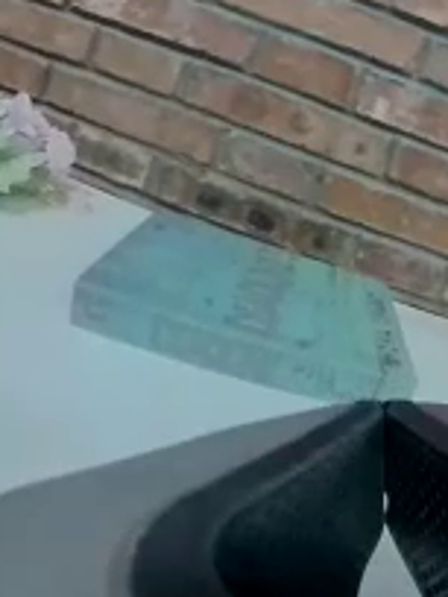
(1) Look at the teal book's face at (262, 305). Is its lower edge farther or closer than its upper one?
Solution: Closer
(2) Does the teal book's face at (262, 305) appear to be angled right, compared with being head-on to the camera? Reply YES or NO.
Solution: YES
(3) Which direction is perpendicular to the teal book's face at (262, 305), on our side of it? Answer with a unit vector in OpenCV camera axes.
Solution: [0.24, -0.82, -0.52]
